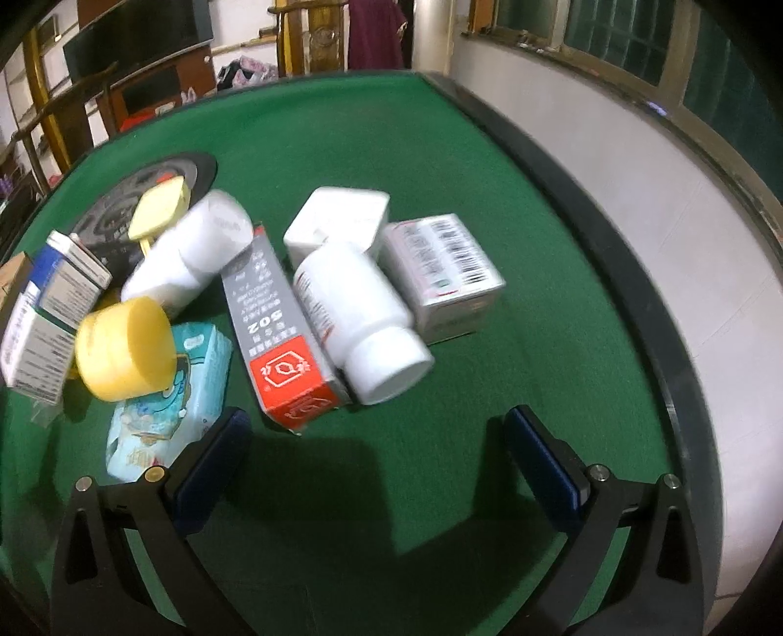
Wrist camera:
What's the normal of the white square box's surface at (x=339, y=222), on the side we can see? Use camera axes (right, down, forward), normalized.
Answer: [0.05, -0.52, -0.85]
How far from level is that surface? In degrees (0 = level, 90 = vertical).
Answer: 2°.
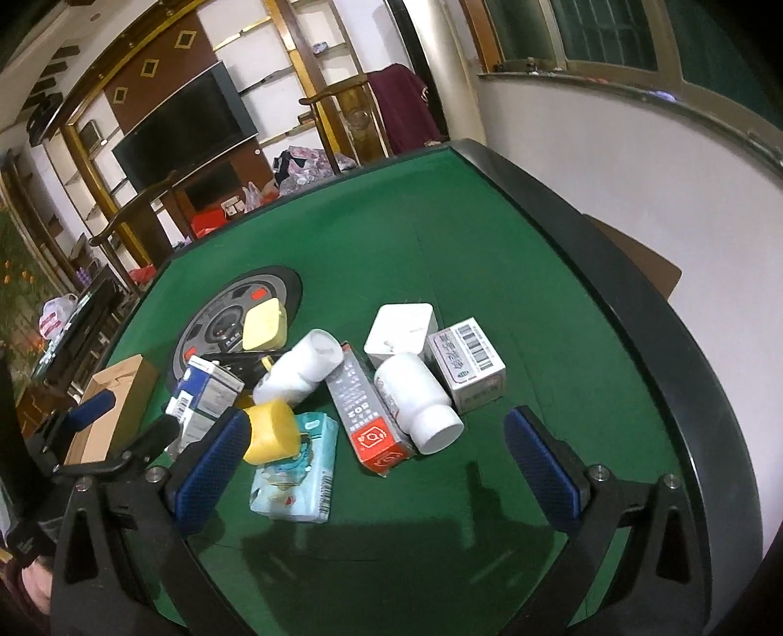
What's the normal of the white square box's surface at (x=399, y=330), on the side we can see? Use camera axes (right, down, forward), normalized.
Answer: [-0.29, -0.67, -0.68]
